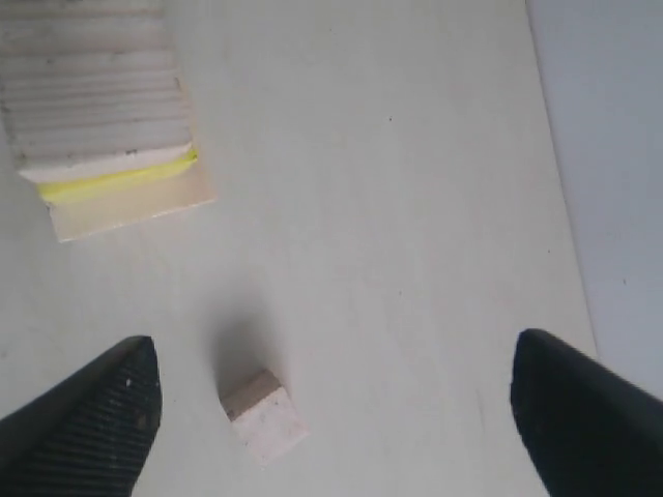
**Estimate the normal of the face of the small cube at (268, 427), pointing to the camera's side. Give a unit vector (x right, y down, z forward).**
(0.39, 0.02, -0.92)

